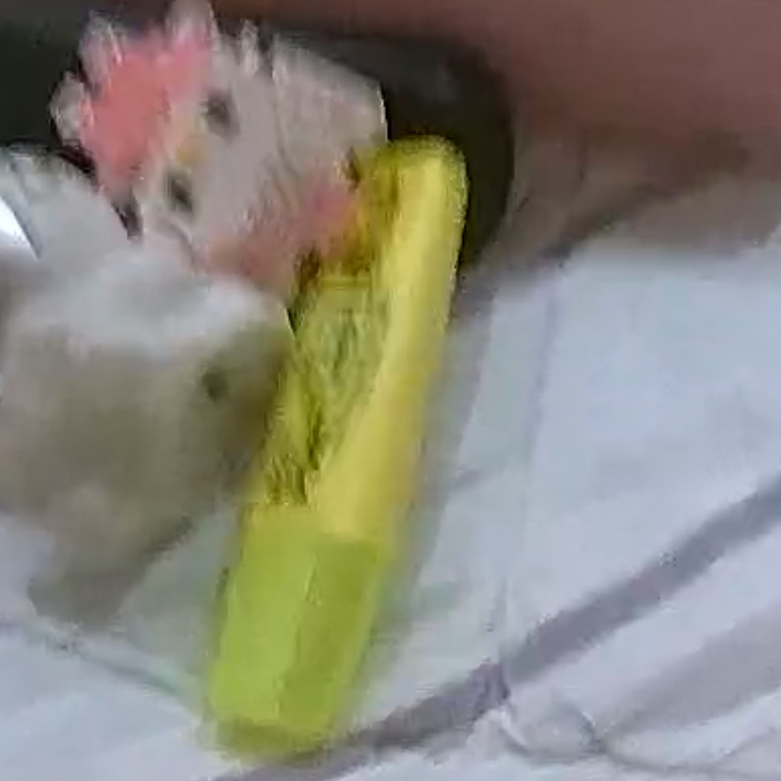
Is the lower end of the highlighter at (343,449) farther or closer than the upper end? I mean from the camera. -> closer
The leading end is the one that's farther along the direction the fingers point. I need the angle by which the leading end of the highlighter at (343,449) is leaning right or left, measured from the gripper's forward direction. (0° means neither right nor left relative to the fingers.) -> 12 degrees right
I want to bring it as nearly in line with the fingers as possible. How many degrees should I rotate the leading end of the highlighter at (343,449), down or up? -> turn it 32 degrees down
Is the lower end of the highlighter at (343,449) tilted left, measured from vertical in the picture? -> yep
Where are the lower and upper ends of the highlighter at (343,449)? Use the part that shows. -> (267,758) and (419,135)
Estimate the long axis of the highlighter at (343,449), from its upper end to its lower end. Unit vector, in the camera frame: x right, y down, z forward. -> (-0.21, 0.90, -0.37)
